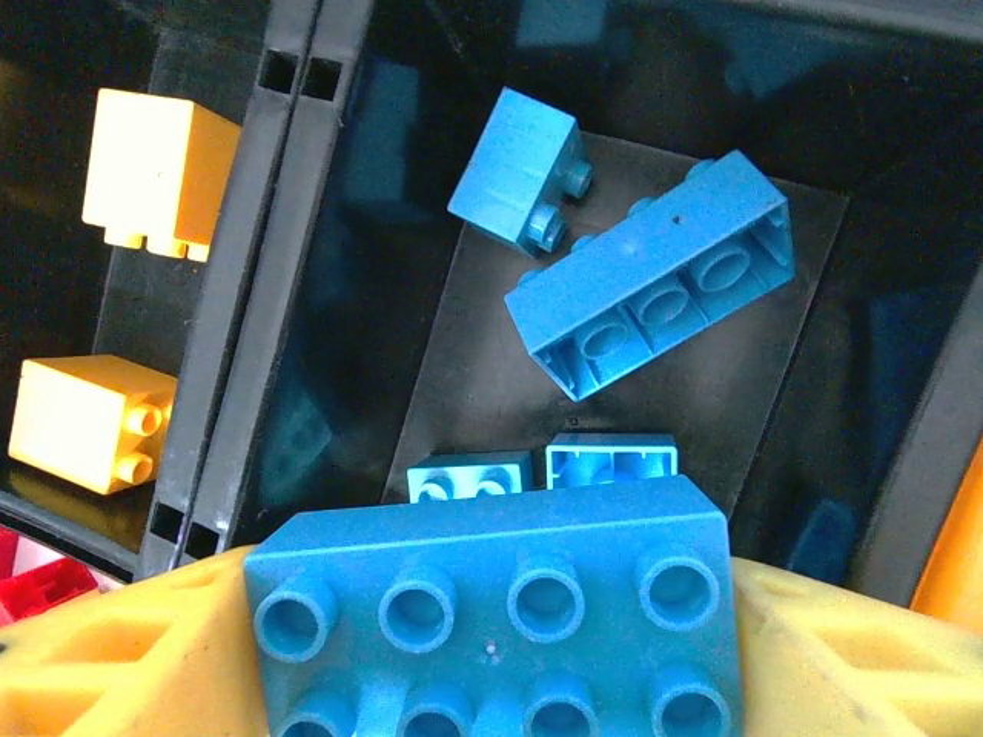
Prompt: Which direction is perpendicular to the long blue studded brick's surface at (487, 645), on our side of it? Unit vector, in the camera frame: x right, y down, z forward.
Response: [-0.07, 0.07, -1.00]

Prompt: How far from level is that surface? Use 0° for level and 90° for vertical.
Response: 10 degrees

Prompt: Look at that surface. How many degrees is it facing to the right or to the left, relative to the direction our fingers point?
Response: 4 degrees to the left

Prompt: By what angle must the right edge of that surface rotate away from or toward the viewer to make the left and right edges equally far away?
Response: turn it 5 degrees away from the viewer

